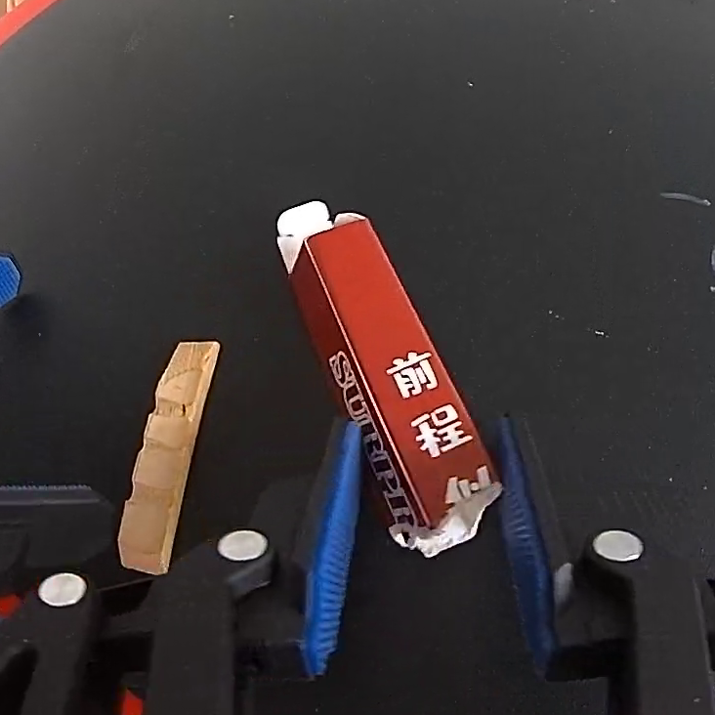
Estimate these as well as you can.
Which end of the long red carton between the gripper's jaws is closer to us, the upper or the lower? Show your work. Ends: upper (x=314, y=198); lower (x=462, y=542)
Axis, lower to upper (right, down, forward): (-0.33, -0.82, 0.47)
Result: Lower
